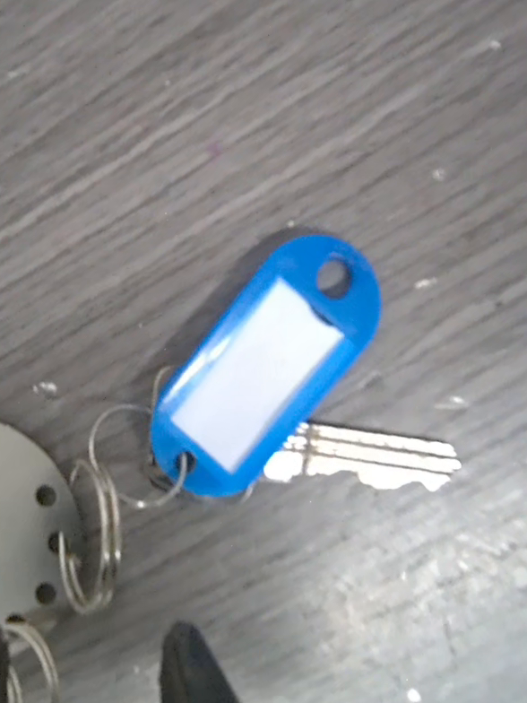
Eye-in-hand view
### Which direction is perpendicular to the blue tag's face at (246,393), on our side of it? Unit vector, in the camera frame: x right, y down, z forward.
x=0.16, y=0.09, z=-0.98

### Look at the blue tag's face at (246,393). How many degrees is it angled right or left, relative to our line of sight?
right by 8°

